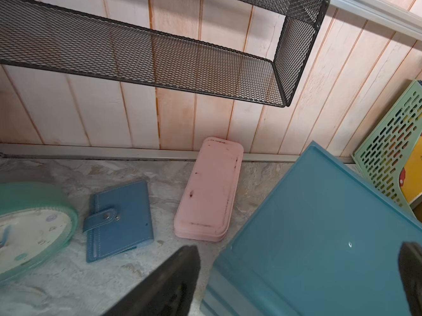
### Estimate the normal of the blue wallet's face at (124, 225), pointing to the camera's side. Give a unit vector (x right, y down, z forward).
x=-0.04, y=-0.56, z=-0.83

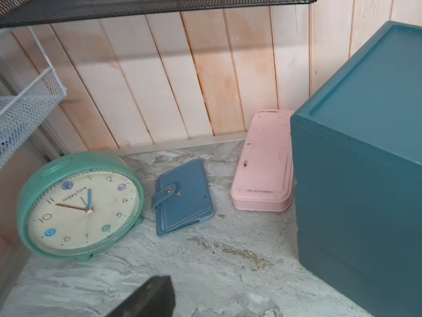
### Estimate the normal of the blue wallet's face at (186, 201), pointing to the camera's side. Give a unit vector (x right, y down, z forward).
x=-0.33, y=-0.64, z=-0.69

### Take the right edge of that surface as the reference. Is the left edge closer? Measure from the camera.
No

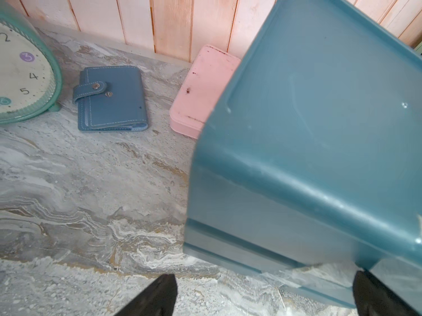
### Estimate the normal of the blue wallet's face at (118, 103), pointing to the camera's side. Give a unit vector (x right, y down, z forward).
x=0.02, y=-0.47, z=-0.88

